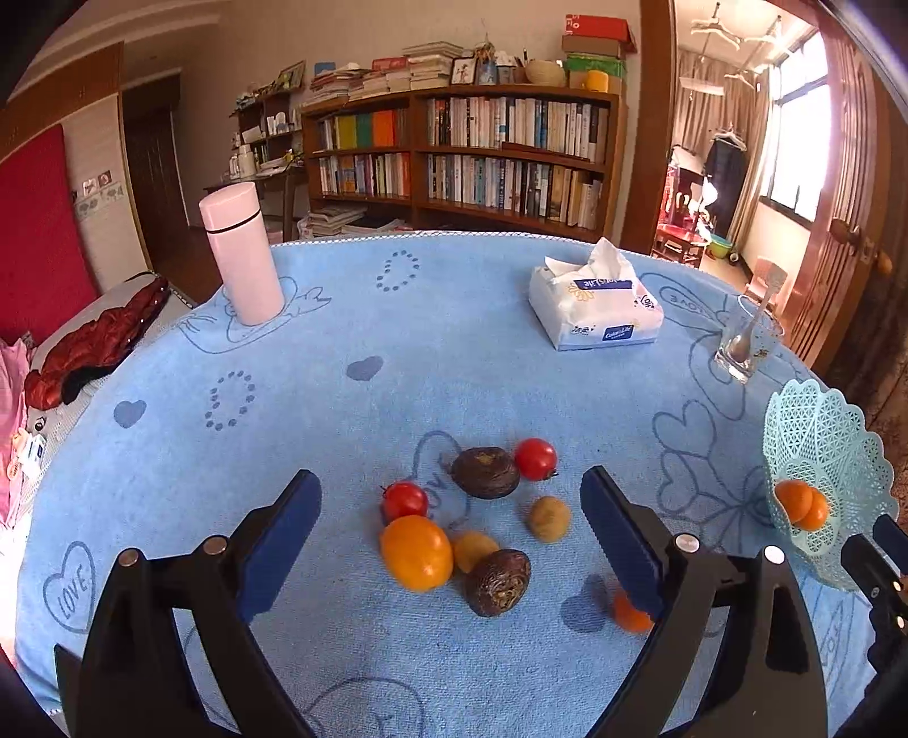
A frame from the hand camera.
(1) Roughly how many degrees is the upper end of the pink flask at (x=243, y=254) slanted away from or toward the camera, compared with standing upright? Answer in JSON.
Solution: {"direction": "toward", "degrees": 4}
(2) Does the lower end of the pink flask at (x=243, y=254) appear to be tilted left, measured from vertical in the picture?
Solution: no
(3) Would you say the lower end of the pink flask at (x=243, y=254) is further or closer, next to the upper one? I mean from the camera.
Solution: further
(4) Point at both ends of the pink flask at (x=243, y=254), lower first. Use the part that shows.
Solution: (x=264, y=322) and (x=226, y=186)
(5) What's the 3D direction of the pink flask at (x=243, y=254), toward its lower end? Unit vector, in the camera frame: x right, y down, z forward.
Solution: (-0.07, 0.68, 0.73)
